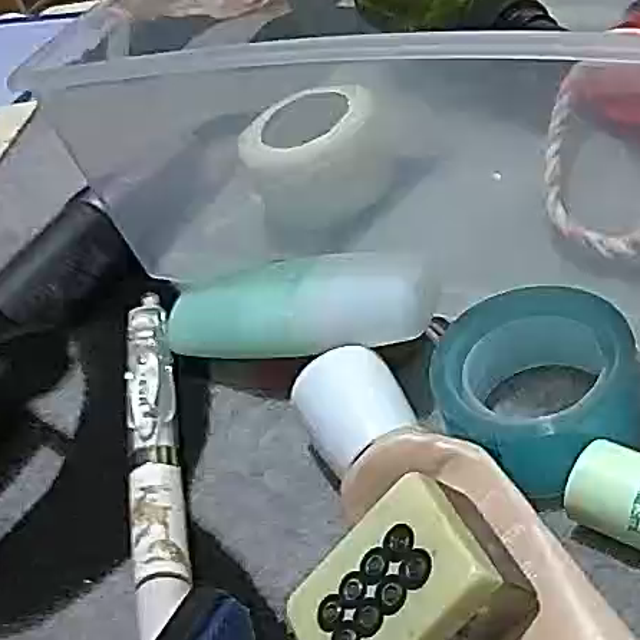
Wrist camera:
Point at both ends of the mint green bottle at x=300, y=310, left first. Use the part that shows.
x=168, y=329 and x=434, y=292

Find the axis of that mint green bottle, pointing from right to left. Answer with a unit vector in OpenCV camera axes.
(-0.79, 0.10, 0.61)

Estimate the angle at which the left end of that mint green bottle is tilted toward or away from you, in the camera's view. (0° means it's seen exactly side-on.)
40° away

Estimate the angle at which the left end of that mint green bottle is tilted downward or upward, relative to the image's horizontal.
8° down

